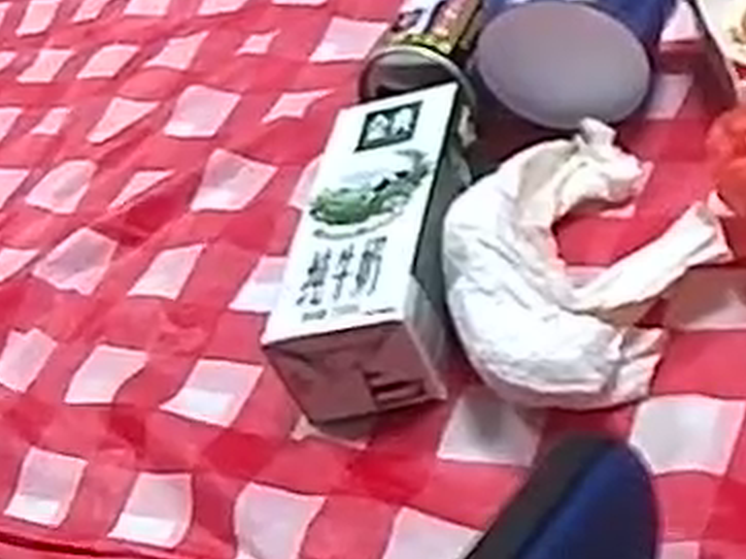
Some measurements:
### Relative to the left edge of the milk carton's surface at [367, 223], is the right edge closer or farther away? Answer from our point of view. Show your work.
Normal (right, down, forward): x=-0.40, y=-0.74, z=-0.54
Result: closer

